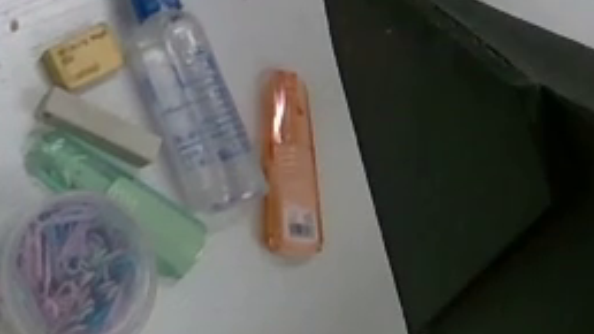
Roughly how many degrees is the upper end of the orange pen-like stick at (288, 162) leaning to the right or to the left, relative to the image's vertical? Left by 3°.
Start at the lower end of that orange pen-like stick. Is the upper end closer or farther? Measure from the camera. Farther.
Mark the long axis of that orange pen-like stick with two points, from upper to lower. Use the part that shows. (283, 69) and (293, 261)
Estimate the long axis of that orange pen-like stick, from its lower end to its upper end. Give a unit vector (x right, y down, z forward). (-0.03, -0.97, 0.23)
